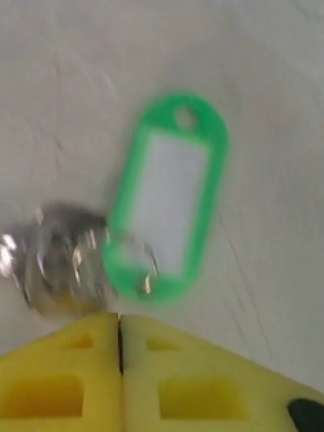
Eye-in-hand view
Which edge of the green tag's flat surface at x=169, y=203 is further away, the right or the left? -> the right edge
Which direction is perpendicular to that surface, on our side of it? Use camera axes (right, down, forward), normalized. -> (0.17, -0.02, -0.98)
